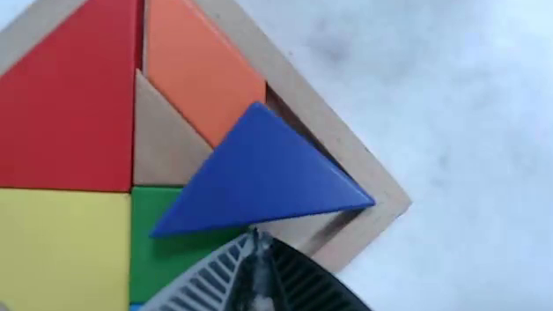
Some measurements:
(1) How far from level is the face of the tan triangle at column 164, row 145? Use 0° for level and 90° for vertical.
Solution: 6 deg
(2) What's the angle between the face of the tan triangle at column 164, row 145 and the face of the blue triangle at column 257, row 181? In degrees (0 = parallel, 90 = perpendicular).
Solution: 6 deg
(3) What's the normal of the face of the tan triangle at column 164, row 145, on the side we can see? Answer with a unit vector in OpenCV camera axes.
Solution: [0.03, 0.01, -1.00]
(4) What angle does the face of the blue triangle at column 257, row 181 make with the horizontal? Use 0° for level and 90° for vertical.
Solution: 8 deg
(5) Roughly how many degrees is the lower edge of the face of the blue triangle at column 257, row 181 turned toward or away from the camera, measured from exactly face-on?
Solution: toward by 1 deg
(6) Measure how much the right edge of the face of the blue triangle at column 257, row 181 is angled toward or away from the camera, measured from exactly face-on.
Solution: away by 2 deg
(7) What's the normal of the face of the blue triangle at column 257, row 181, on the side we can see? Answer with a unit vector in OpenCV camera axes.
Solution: [0.08, -0.08, -0.99]
